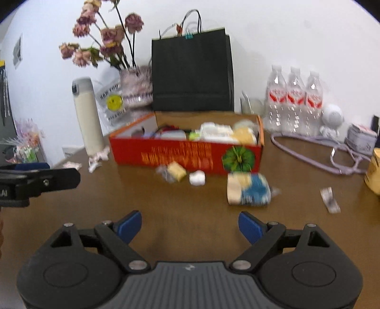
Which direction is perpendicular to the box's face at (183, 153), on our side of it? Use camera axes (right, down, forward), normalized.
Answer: (-0.32, 0.46, -0.83)
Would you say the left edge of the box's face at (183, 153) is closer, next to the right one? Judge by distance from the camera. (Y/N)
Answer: N
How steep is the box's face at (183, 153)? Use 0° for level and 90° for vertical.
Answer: 87 degrees.
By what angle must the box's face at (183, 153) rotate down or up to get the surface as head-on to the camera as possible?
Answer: Turn it 29 degrees up.
